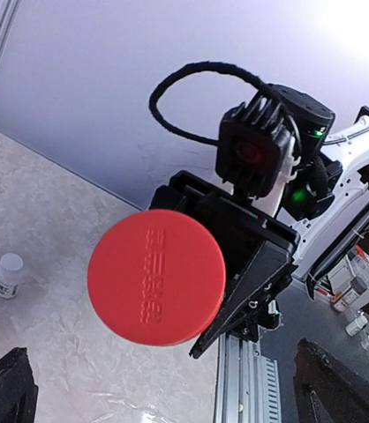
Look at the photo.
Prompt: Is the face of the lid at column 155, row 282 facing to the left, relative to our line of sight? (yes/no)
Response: Yes.

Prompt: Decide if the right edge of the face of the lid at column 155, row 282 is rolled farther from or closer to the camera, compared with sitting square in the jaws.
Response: Closer to the camera.

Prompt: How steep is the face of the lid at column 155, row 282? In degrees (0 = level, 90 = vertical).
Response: 51°.

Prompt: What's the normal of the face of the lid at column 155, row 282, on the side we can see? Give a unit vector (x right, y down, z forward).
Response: x=-0.09, y=-0.33, z=-0.94

